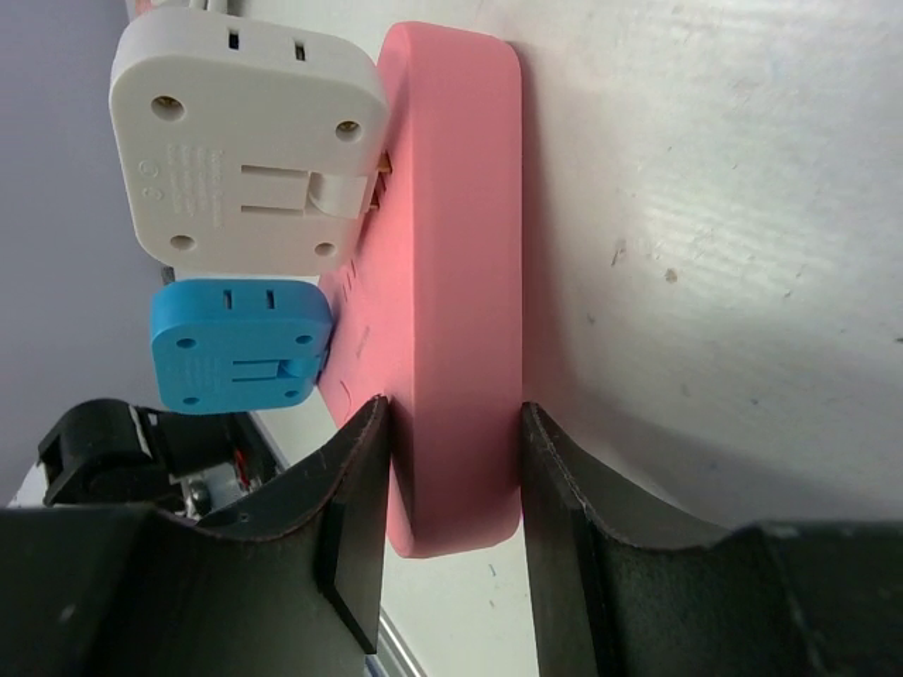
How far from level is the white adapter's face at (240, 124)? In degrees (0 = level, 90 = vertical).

75°

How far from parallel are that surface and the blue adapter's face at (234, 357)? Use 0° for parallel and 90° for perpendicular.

5°

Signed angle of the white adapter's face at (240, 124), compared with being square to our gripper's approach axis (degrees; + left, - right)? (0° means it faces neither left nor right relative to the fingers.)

-14

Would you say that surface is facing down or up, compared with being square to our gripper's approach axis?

down

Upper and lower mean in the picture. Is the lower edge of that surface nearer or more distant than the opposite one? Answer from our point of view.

more distant

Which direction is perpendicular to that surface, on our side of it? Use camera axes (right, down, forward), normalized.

(0.22, 0.85, -0.48)

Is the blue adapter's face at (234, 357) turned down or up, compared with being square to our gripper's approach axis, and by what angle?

down by 8°

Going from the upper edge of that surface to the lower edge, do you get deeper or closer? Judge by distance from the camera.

deeper

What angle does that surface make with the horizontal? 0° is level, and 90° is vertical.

76°

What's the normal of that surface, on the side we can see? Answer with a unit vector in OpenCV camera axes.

(0.28, 0.80, -0.53)

